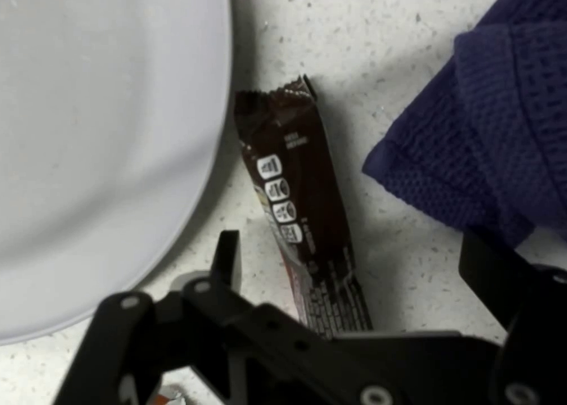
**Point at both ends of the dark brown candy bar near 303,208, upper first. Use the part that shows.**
271,82 and 337,337

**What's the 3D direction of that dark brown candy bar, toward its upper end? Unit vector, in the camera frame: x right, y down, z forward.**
(-0.25, -0.93, -0.25)

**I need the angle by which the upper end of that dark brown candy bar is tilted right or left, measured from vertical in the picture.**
Left by 14 degrees

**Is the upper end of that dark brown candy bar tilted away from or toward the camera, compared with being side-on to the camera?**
Toward the camera

